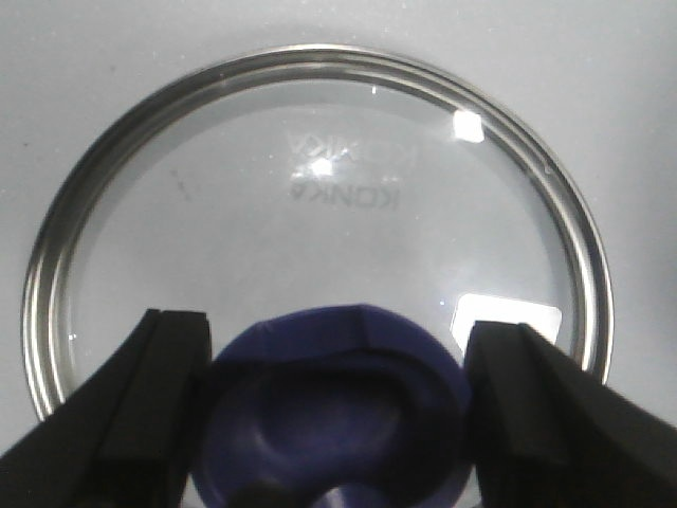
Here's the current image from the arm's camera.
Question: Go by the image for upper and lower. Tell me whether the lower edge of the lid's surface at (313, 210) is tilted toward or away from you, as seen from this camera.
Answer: away from me

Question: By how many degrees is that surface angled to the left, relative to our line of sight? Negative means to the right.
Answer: -1

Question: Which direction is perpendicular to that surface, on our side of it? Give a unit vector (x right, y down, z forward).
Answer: (0.06, 0.25, -0.97)

